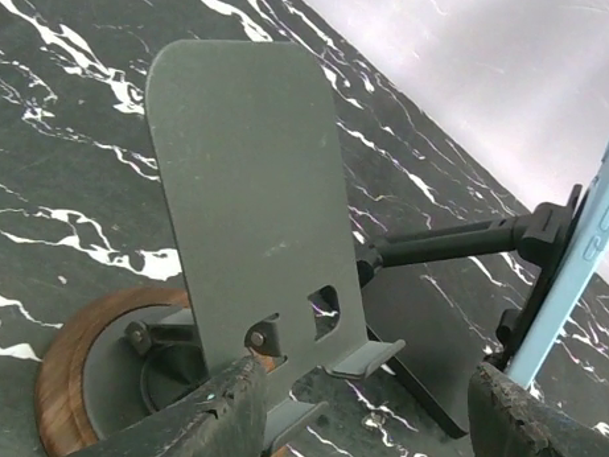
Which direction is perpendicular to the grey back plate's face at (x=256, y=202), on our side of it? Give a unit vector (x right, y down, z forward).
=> [0.77, -0.01, -0.64]
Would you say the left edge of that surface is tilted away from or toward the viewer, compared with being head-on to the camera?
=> Toward the viewer
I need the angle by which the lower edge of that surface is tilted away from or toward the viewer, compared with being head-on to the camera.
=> 3° toward the viewer
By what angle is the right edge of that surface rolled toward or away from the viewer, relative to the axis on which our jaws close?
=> 57° away from the viewer
